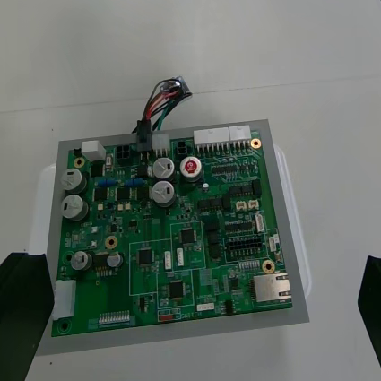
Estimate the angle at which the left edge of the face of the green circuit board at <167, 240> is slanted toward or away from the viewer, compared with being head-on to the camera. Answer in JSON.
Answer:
{"direction": "away", "degrees": 8}
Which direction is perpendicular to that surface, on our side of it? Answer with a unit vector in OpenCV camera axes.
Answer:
(-0.07, -0.23, -0.97)
